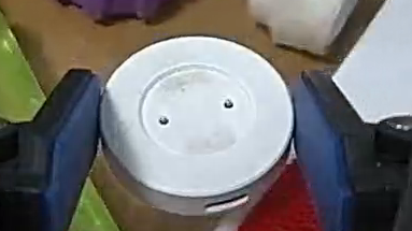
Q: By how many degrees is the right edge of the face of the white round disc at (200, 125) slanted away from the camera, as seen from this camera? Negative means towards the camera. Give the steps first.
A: Normal (right, down, forward): x=0.09, y=-0.49, z=-0.87
Result: 5
